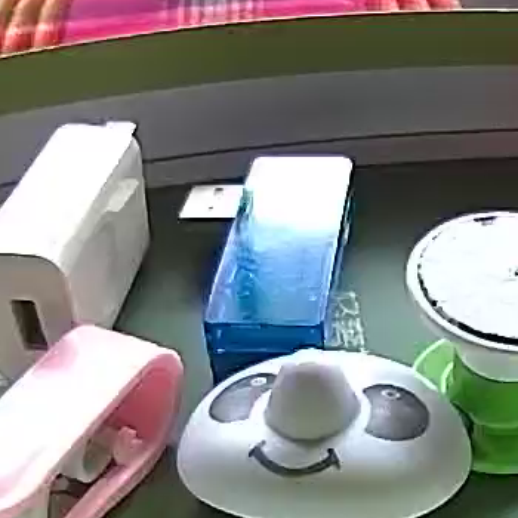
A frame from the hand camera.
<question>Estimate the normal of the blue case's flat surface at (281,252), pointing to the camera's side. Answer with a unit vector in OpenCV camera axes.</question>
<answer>x=-0.09, y=-0.76, z=-0.65</answer>
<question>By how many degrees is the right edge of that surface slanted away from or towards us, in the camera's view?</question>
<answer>Towards us by 6°.</answer>
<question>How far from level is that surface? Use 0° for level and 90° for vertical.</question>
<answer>1°.</answer>
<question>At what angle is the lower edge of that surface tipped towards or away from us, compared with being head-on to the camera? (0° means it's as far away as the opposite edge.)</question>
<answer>Towards us by 50°.</answer>
